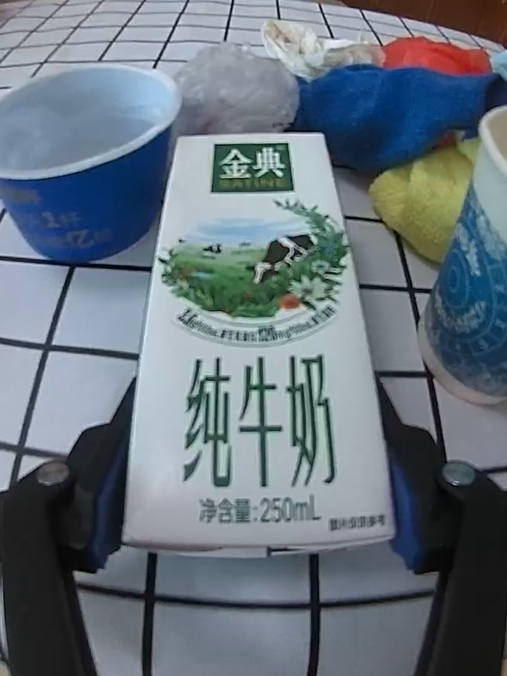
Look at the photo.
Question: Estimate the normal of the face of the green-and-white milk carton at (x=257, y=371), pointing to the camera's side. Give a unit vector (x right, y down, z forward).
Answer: (0.01, -0.50, -0.87)

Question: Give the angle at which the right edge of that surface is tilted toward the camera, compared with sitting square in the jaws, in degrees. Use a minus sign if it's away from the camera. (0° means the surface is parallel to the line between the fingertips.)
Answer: 0

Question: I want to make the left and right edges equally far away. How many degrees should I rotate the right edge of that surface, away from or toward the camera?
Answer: Turn it toward the camera by 1 degree.

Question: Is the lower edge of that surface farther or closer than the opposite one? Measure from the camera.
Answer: Closer.

